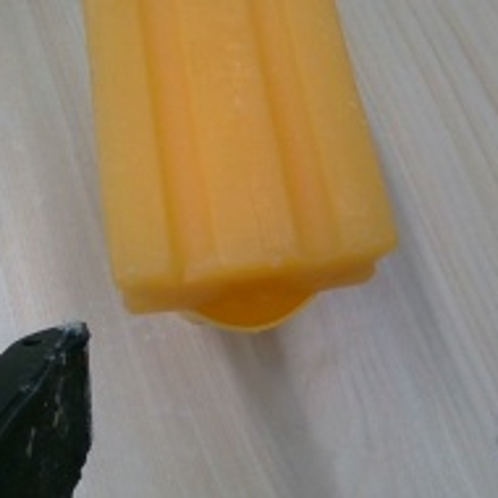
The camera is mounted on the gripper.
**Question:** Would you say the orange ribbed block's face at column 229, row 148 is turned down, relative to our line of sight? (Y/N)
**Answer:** N

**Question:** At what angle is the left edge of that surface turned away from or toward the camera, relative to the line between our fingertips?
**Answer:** 2 degrees toward

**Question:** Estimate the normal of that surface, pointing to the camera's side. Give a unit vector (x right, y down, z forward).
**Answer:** [0.06, -0.39, -0.92]

